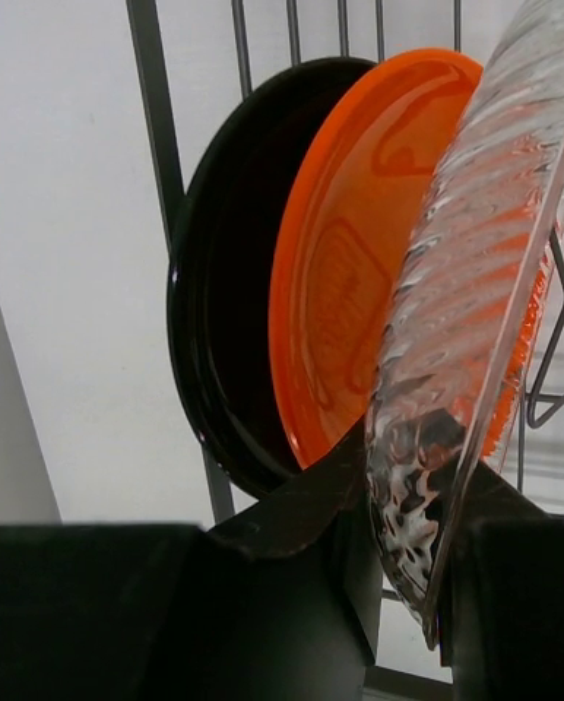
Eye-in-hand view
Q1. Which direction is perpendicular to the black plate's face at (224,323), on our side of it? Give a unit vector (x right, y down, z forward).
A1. x=0.39, y=0.20, z=-0.90

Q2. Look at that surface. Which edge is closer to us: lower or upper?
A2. the upper edge

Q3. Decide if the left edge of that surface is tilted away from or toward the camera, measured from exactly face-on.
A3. toward the camera

